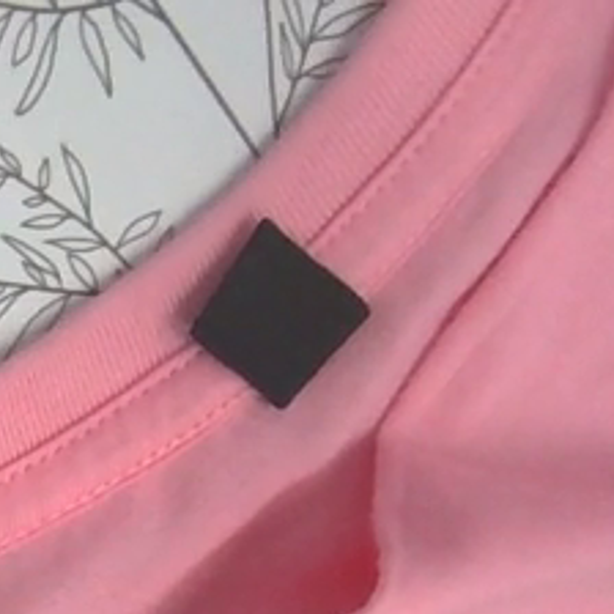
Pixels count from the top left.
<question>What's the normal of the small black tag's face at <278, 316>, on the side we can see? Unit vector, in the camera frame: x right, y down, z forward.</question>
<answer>x=0.51, y=0.19, z=-0.84</answer>
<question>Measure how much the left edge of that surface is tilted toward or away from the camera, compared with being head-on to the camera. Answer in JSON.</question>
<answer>{"direction": "toward", "degrees": 30}</answer>
